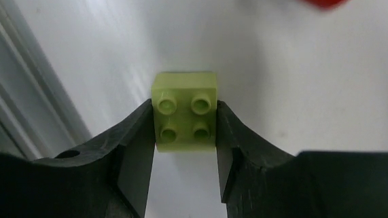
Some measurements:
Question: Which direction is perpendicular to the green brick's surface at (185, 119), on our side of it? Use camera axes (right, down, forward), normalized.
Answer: (0.00, 0.47, -0.89)

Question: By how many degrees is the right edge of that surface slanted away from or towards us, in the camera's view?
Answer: towards us by 2°

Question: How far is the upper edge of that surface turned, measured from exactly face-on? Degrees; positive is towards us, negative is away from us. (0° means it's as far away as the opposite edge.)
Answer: 30

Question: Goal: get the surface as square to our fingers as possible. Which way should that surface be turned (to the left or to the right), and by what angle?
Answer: turn it to the left by 1°

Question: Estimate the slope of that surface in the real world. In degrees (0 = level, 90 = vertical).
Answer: 4°

